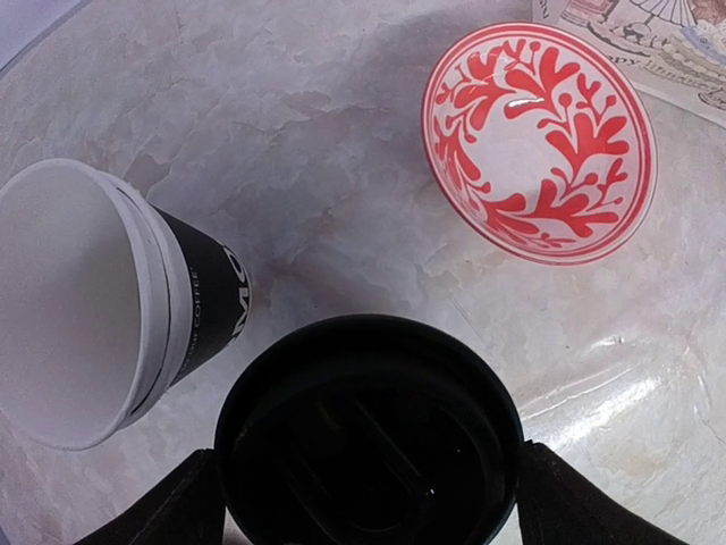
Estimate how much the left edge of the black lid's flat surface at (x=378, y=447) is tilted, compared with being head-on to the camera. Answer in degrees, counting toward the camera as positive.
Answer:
0
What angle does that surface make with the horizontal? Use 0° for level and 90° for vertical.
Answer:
1 deg
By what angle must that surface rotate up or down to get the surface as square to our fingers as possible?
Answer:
Turn it 27 deg down
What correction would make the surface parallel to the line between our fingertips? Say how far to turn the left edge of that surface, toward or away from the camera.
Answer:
Turn it 1 deg toward the camera
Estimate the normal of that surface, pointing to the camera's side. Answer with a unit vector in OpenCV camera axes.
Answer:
(-0.03, -0.02, -1.00)
